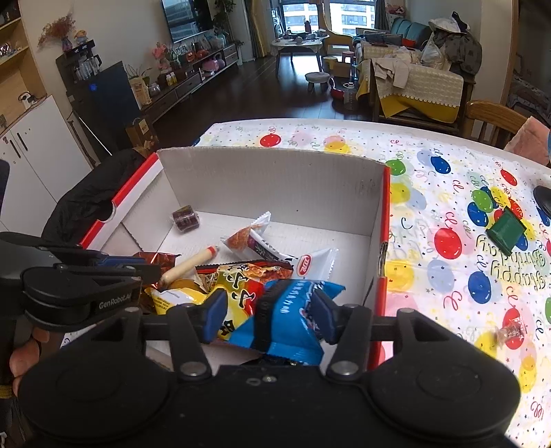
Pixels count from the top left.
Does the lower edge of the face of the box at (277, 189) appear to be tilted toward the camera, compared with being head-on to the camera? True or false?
false

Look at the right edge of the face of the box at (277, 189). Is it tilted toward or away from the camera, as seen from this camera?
toward

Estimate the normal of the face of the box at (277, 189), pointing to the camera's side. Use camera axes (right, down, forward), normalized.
x=-0.30, y=0.69, z=-0.66

